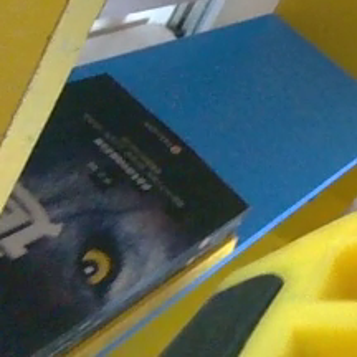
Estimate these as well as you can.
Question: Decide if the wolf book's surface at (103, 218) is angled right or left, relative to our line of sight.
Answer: right

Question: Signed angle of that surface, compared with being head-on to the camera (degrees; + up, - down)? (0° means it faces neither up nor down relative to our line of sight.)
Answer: 40

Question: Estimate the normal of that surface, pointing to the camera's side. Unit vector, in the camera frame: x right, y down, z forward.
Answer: [0.35, -0.65, -0.68]

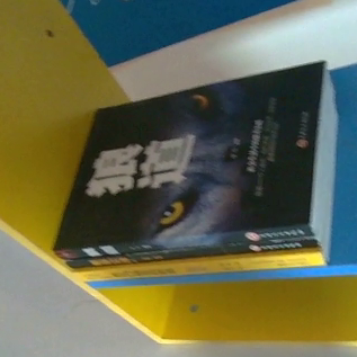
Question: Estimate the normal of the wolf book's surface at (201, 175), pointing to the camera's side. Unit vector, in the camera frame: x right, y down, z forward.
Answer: [-0.48, -0.60, -0.64]

